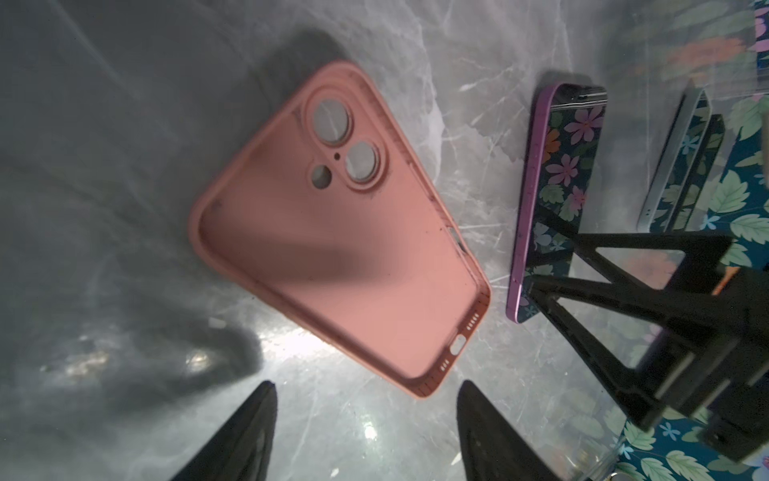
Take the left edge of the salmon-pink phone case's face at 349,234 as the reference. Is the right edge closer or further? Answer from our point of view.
Further.
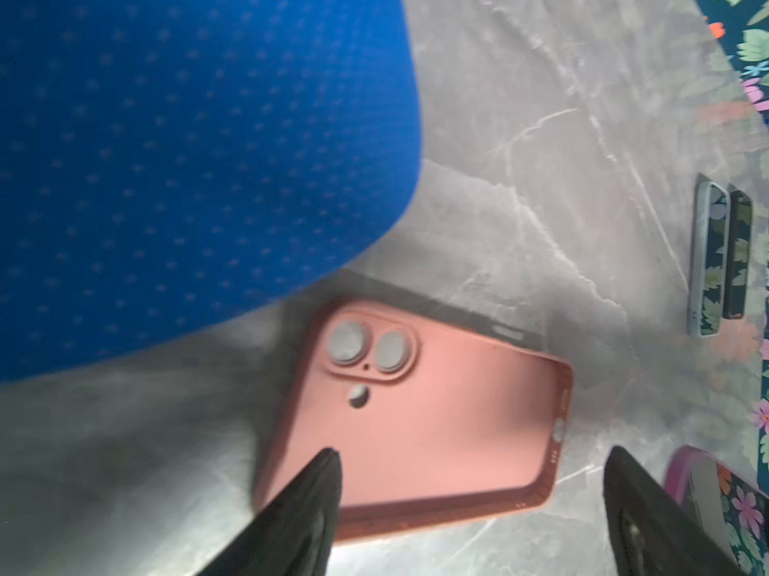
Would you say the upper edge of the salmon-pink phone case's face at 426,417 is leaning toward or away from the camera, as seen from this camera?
Toward.
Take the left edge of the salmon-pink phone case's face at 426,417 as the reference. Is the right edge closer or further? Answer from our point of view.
Further.
